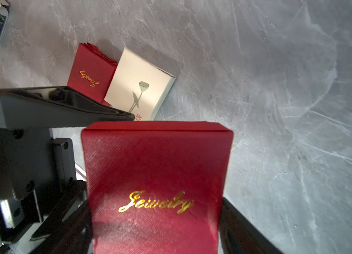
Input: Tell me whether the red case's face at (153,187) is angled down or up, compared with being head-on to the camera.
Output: down
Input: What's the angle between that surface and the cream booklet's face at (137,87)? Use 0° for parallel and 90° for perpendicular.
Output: 17°
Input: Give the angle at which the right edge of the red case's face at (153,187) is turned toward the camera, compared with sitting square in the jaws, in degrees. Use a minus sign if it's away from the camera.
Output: 0
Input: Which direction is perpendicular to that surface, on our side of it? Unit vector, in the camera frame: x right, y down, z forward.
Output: (0.13, 0.23, -0.97)
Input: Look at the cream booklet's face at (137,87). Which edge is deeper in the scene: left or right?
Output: the left edge
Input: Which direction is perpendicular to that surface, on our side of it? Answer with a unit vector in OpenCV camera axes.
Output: (-0.17, 0.19, -0.97)
